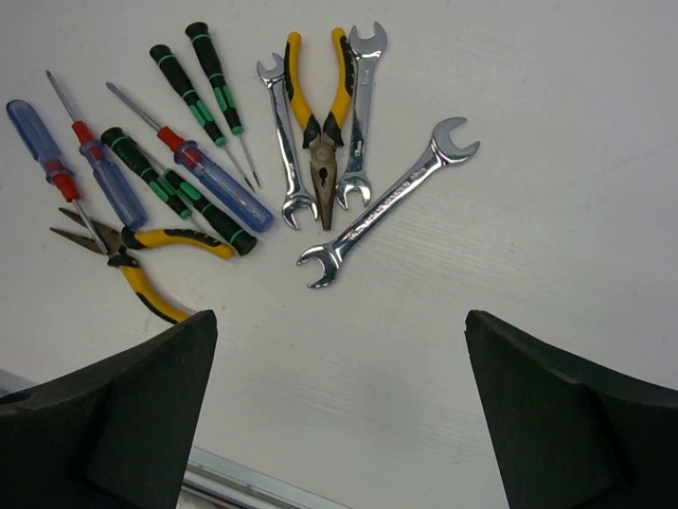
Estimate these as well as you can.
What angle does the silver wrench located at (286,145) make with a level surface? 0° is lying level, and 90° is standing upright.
0 degrees

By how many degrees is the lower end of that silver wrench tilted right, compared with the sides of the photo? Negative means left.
12

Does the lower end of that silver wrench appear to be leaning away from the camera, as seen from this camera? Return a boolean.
false

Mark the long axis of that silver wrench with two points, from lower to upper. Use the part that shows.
(303,227) and (268,54)

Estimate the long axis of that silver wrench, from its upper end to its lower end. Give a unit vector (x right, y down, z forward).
x=0.21, y=0.97, z=-0.09

